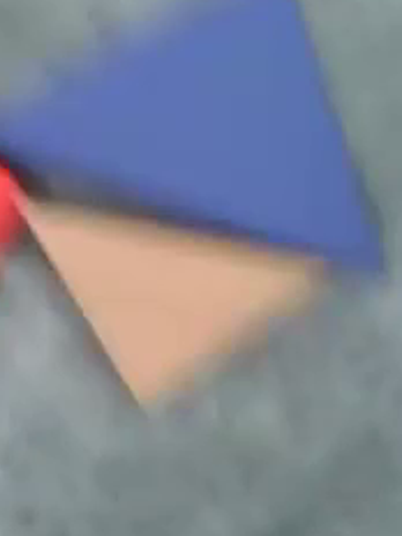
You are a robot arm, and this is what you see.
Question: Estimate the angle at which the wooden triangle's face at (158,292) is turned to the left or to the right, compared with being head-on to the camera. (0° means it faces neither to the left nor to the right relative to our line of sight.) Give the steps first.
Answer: Normal (right, down, forward): x=0.36, y=0.13, z=-0.92
Result: 19° right

